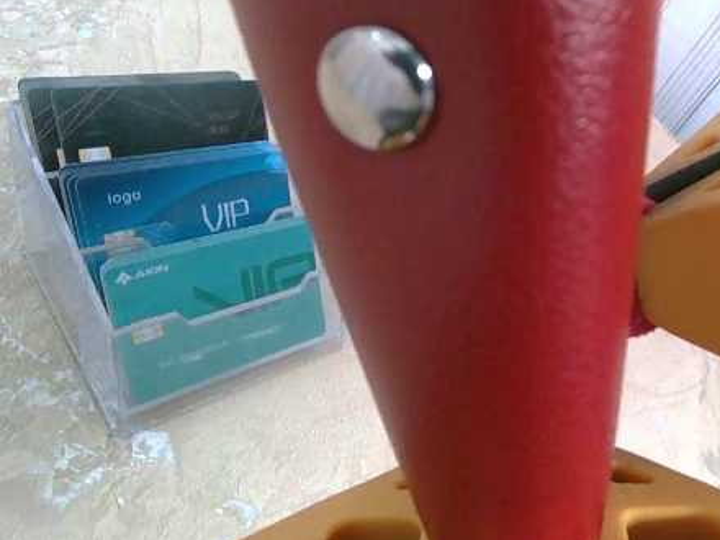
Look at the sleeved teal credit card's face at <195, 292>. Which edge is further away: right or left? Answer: The right edge.
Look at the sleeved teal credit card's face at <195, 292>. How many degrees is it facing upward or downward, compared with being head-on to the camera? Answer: Downward by 9°.
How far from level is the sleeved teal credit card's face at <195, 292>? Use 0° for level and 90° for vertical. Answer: 46°.
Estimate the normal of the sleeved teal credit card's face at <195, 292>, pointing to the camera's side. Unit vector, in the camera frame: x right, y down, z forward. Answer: [0.60, 0.12, -0.79]
